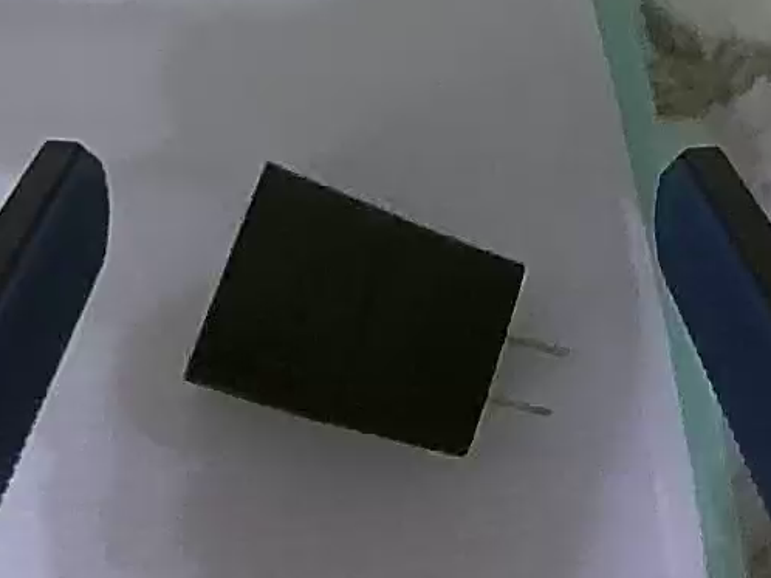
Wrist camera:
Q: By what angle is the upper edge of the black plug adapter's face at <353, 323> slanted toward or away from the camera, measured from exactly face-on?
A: away from the camera by 1°
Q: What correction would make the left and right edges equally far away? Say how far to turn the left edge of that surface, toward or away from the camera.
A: turn it away from the camera by 6°
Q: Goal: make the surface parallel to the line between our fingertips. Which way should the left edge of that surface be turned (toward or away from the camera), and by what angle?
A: turn it away from the camera by 6°
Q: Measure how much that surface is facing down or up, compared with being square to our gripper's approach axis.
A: up by 41°
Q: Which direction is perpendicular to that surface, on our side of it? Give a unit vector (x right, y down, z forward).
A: [0.13, -0.05, -0.99]
